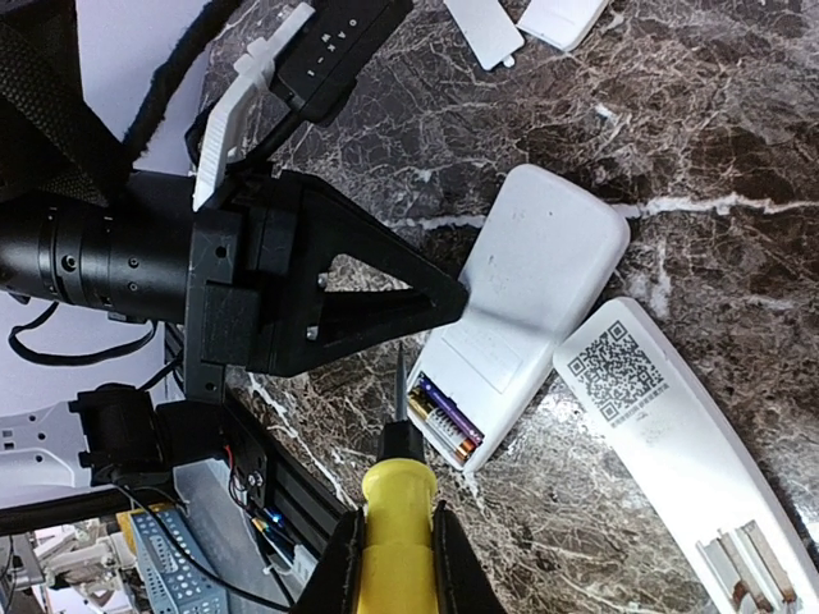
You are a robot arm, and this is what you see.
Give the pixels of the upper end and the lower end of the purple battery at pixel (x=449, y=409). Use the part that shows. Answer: (x=417, y=376) and (x=482, y=441)
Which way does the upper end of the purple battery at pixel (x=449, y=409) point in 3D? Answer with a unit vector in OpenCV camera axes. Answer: (-0.64, -0.60, 0.48)
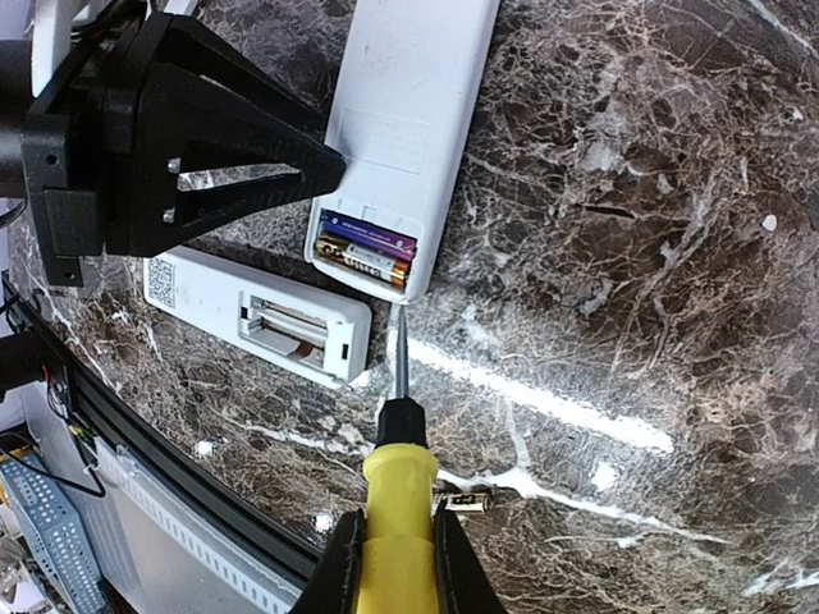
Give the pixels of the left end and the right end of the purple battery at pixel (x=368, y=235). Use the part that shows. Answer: (x=321, y=218) and (x=416, y=252)
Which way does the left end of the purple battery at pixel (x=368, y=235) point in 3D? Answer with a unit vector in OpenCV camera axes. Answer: (-0.88, -0.36, 0.31)
